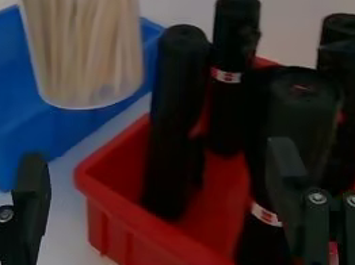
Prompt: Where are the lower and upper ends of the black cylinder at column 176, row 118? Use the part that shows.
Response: column 166, row 219 and column 184, row 24

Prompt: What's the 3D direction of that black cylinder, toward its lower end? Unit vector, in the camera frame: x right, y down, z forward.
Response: x=-0.08, y=0.76, z=0.64

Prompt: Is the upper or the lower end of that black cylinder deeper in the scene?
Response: Lower.

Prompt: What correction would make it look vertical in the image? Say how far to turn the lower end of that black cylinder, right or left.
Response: Turn it right by 5°.

